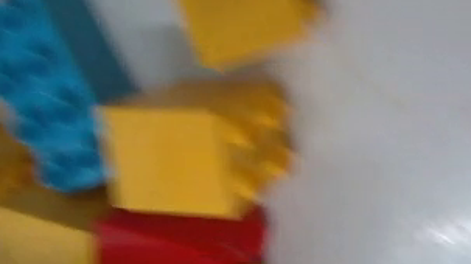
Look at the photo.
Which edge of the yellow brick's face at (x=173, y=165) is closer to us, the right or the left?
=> right
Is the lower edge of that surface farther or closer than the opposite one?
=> farther
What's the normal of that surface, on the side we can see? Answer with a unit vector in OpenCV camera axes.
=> [-0.55, 0.32, -0.77]
